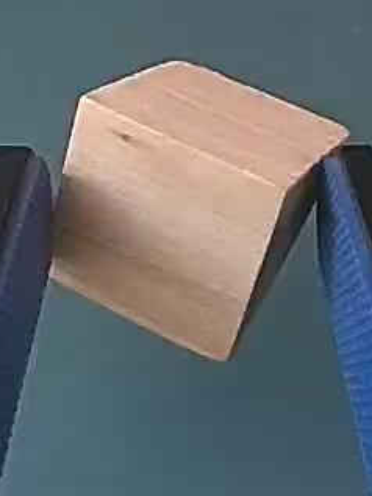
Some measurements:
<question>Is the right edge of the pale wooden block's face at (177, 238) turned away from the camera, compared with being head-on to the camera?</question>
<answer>no</answer>
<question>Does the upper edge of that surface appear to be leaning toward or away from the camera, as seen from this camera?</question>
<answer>toward</answer>
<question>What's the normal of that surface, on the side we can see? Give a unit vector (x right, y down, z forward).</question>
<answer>(-0.39, 0.49, -0.78)</answer>
